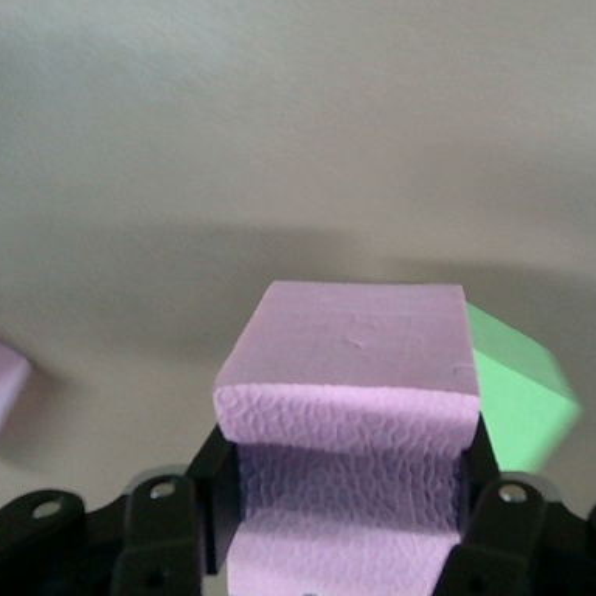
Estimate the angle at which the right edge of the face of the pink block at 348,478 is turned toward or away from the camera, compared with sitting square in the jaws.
3 degrees toward.
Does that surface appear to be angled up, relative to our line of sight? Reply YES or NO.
NO
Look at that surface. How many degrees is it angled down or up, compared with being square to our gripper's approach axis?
7 degrees down.
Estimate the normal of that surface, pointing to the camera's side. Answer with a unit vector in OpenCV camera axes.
[-0.19, 0.32, -0.93]
